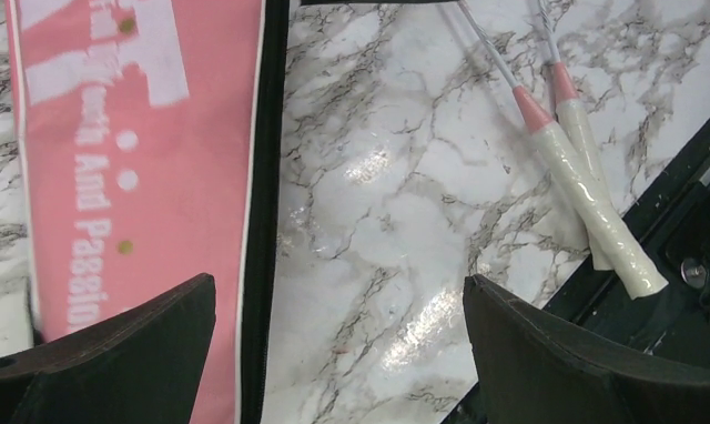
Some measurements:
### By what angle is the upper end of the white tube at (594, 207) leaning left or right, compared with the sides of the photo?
Left by 34°

